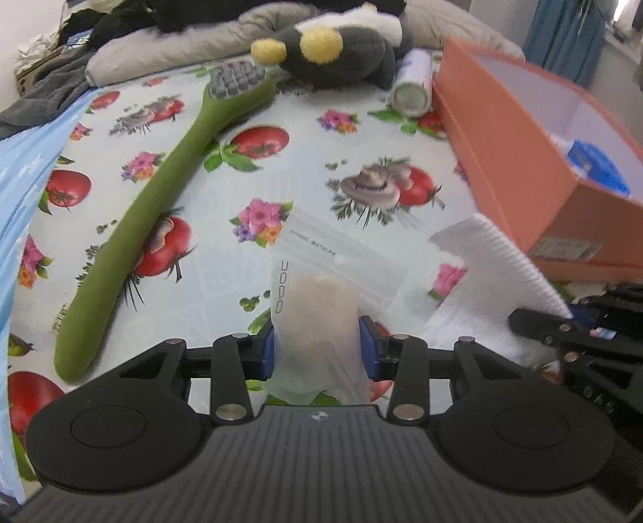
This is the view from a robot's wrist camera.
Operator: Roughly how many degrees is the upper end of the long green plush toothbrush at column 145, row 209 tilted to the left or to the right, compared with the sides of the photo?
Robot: Right by 32 degrees.
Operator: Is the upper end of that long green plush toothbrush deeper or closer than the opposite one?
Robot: Deeper.
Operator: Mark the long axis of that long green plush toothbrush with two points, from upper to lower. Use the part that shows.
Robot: column 266, row 60 and column 66, row 383
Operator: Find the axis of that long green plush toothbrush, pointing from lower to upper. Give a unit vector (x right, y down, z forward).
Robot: x=0.18, y=-0.83, z=0.53
